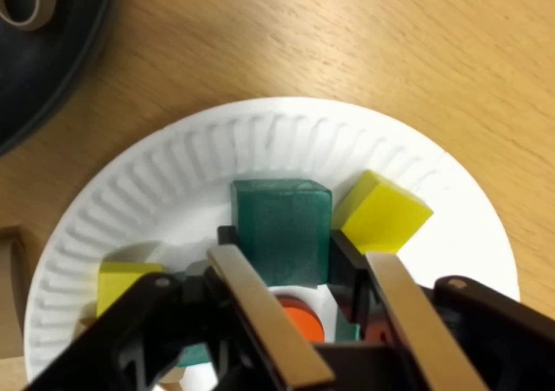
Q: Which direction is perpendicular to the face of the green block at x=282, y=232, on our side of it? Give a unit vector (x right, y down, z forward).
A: [0.26, 0.17, -0.95]
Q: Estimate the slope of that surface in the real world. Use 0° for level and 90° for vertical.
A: 3 degrees
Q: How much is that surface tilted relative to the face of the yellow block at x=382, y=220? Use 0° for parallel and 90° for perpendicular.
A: 13 degrees
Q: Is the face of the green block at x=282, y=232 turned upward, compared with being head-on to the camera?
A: nope
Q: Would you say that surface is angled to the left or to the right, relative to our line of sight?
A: right
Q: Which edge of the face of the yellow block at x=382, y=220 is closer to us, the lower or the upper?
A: upper
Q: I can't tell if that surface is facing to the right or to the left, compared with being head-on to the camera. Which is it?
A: right
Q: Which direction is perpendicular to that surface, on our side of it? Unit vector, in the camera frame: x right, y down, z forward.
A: [0.09, 0.32, -0.95]
